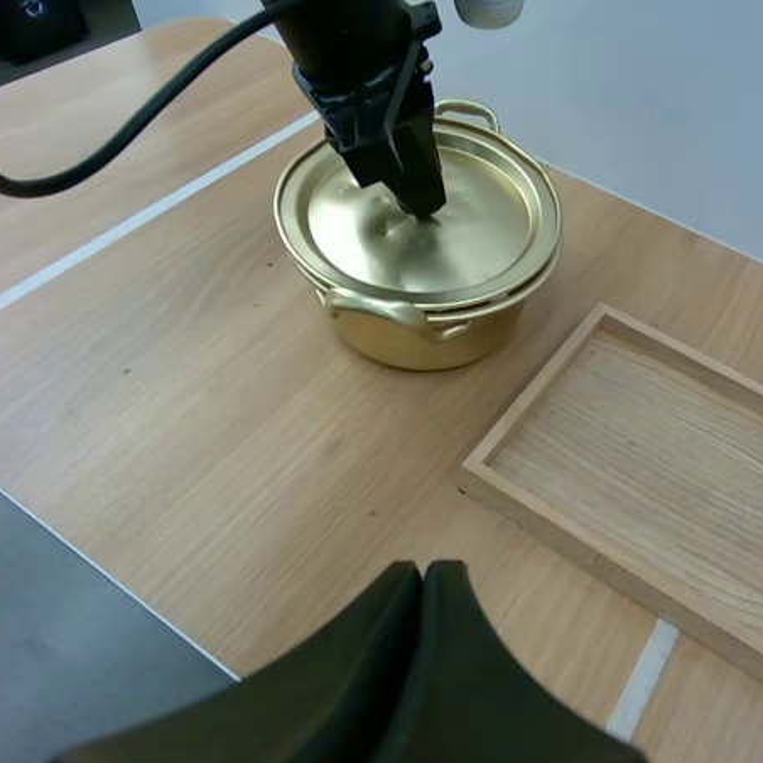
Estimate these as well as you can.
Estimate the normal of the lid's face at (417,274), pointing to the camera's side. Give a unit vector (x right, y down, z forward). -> (-0.04, -0.61, -0.79)
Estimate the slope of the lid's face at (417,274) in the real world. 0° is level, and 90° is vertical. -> 2°.
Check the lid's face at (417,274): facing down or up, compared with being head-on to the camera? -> Up.
